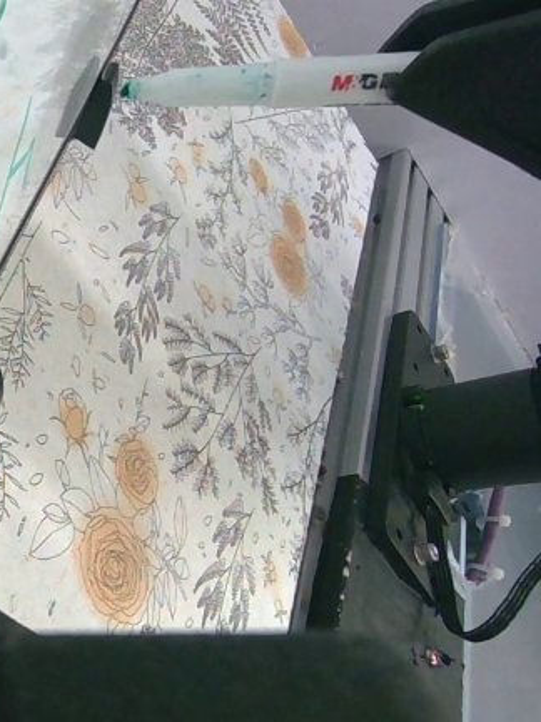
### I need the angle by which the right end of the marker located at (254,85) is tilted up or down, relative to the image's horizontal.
2° up.

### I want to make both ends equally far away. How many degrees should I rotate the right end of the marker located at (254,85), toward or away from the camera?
0°.

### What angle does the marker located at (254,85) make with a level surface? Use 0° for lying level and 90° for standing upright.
54°.

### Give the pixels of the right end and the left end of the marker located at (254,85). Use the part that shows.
(412,78) and (121,90)

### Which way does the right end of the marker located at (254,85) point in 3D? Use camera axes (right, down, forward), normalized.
[0.99, 0.14, 0.06]

